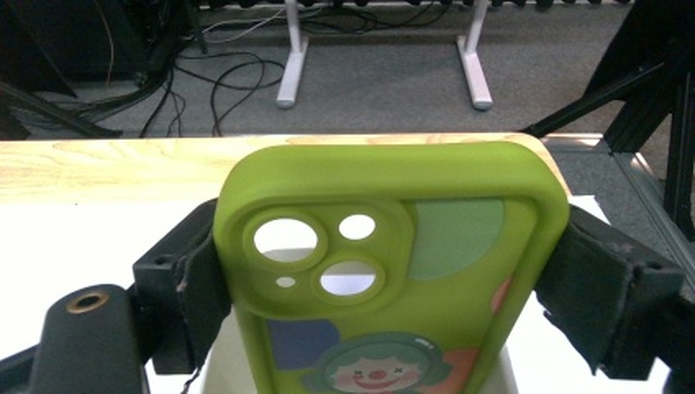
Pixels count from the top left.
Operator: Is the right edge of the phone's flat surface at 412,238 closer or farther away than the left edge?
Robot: Farther away.
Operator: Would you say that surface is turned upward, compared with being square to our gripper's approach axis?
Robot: No.
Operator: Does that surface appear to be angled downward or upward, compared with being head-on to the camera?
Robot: Downward.
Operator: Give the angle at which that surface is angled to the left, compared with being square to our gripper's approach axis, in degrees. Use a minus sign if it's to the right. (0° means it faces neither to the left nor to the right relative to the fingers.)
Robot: -4
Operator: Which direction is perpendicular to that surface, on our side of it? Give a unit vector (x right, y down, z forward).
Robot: [0.07, 0.55, -0.83]
